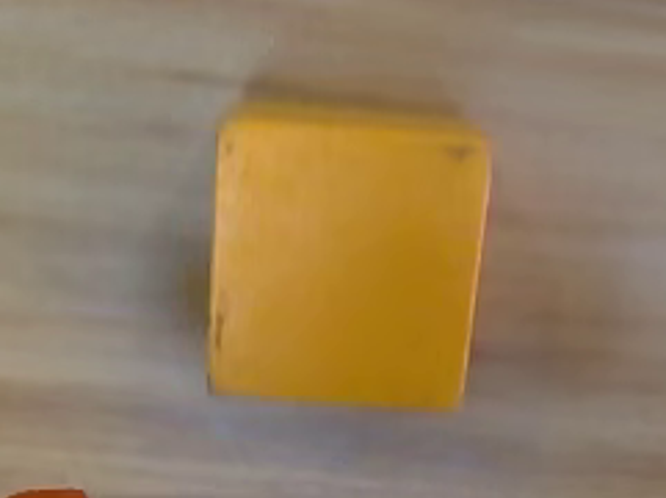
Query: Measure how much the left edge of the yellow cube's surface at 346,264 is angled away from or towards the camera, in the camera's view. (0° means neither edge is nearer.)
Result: away by 1 degree
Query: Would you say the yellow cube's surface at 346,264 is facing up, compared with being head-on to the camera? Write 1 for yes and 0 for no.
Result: 0
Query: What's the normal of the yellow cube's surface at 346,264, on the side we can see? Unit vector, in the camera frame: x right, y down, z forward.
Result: (-0.03, 0.18, -0.98)
